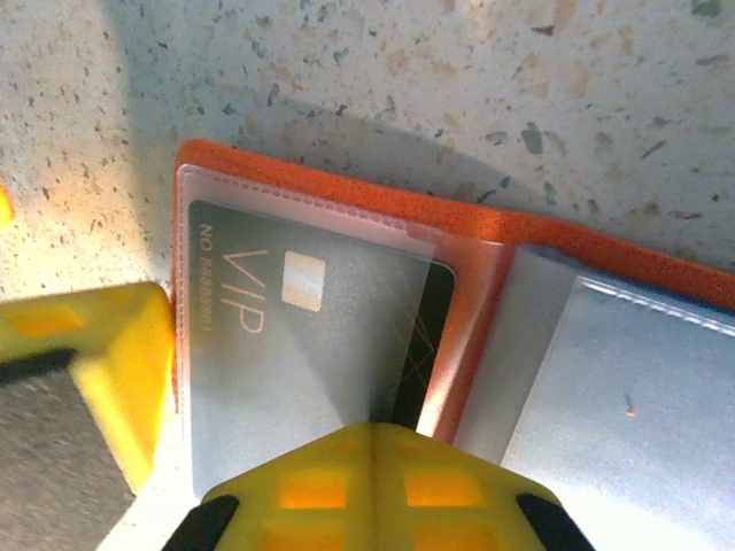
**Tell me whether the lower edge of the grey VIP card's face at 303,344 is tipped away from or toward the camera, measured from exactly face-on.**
away from the camera

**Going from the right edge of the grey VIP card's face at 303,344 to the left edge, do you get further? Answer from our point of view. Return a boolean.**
true

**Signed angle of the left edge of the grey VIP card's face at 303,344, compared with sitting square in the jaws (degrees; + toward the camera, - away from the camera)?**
-19

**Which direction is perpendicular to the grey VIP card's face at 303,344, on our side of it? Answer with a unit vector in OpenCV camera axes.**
[-0.34, 0.33, -0.88]

